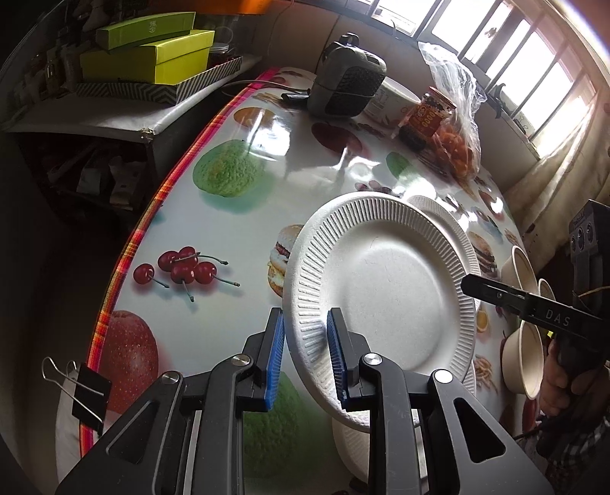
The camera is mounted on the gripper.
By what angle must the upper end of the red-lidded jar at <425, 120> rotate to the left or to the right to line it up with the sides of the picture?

Turn it to the left by 34 degrees

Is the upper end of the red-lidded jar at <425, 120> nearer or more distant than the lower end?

Nearer

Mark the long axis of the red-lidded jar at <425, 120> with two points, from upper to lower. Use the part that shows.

<443, 94> and <407, 145>

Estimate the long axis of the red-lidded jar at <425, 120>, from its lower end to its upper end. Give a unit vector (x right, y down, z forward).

x=0.29, y=-0.52, z=-0.80

